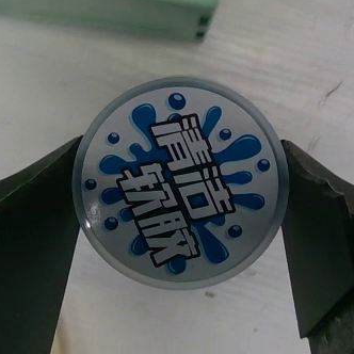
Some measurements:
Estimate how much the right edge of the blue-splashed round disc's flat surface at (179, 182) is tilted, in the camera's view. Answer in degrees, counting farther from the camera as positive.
-1
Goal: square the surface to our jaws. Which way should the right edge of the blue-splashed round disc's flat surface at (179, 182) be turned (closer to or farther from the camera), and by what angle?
turn it 1 deg closer to the camera
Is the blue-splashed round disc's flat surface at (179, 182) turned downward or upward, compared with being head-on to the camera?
down
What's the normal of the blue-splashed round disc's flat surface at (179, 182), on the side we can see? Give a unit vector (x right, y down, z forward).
(-0.03, 0.23, -0.97)
